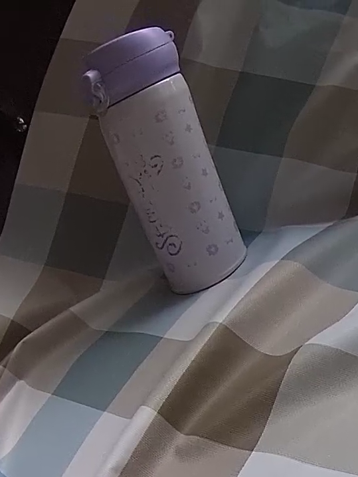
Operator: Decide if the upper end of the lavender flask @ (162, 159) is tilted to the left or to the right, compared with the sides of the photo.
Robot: left
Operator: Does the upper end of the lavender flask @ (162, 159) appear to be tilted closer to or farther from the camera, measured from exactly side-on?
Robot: closer
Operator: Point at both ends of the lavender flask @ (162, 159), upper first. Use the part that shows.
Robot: (122, 34) and (215, 284)
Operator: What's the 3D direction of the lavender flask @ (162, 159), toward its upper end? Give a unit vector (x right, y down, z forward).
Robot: (-0.43, -0.85, -0.30)
